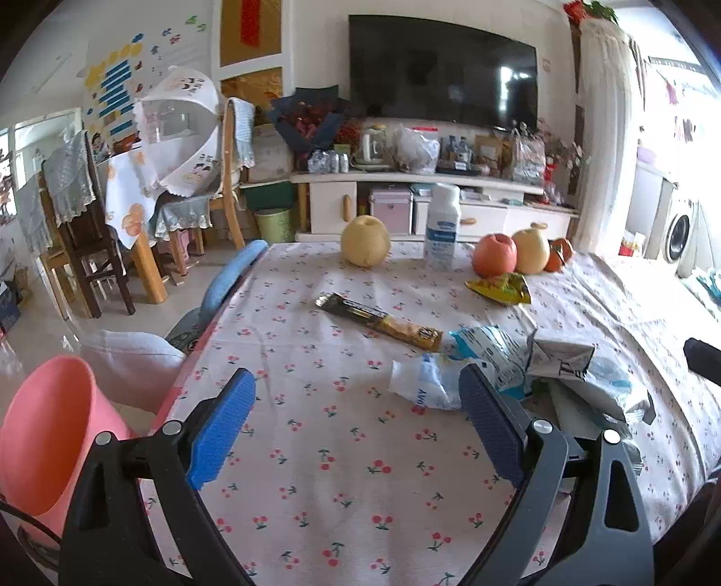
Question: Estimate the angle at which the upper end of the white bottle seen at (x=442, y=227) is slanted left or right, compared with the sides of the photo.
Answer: Right by 7 degrees

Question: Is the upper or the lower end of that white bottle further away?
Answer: Lower

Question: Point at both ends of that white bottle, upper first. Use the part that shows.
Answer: (x=446, y=184) and (x=436, y=270)

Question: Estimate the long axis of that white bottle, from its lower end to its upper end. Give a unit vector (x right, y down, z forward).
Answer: [0.03, -0.89, -0.46]

